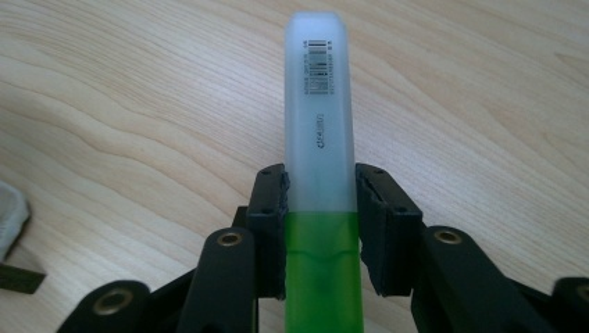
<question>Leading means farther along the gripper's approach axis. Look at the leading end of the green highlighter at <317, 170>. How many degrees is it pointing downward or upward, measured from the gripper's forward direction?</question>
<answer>58 deg upward</answer>
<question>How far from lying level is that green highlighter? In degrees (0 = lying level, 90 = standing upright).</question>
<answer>4 deg</answer>
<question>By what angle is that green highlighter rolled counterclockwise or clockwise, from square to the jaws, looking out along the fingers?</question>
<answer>3 deg counterclockwise</answer>
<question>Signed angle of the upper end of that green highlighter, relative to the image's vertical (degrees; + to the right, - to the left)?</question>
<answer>-3</answer>
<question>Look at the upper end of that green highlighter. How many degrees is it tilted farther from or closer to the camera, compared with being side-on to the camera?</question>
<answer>17 deg farther from the camera</answer>
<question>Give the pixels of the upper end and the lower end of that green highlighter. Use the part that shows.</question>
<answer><308, 12> and <327, 332></answer>
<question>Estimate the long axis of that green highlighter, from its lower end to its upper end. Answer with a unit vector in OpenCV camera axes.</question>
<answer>[-0.04, -0.97, 0.25]</answer>
